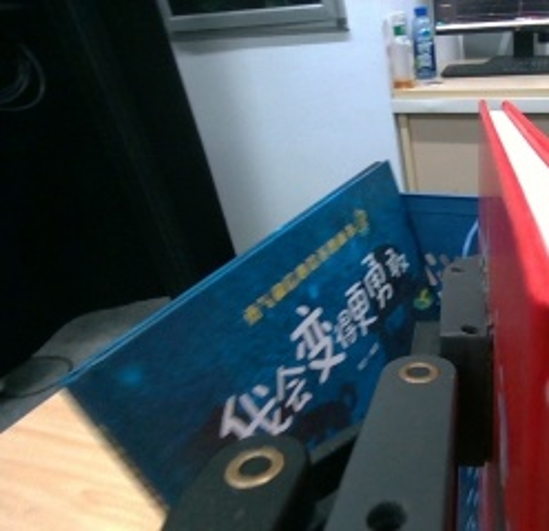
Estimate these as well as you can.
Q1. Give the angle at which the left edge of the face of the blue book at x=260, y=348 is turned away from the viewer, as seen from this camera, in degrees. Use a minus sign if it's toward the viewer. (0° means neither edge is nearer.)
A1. -43

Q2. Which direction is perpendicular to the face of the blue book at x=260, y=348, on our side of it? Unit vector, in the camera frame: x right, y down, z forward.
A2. (0.70, -0.09, -0.71)

